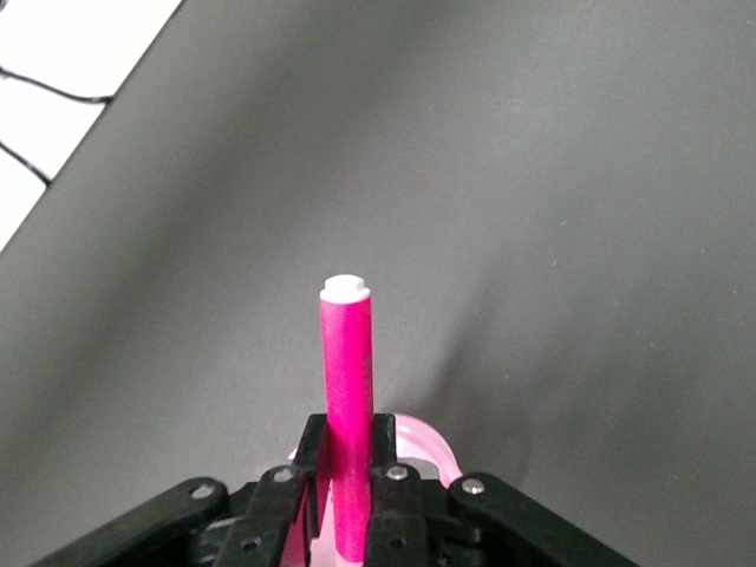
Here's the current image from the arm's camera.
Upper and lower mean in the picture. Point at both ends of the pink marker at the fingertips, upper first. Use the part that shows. (347, 275) and (352, 562)
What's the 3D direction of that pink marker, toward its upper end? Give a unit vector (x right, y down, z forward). x=0.00, y=-0.97, z=-0.24
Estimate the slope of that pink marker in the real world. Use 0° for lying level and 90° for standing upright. 27°
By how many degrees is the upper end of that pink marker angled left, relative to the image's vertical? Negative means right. 1
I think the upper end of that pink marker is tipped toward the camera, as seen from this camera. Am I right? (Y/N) Y
